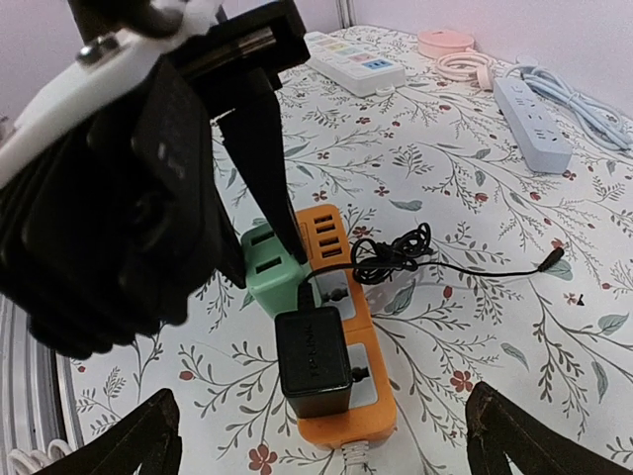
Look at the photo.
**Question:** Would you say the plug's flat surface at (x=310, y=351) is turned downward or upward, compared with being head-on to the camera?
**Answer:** Up.

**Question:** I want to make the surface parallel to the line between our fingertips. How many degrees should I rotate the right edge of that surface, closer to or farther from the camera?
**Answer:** Turn it farther from the camera by 6°.

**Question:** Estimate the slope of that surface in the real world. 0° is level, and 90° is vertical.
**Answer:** 3°.

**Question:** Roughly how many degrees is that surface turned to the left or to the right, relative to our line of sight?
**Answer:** Left by 9°.

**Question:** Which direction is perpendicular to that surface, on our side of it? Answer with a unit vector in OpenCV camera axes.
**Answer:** [-0.13, -0.63, -0.77]

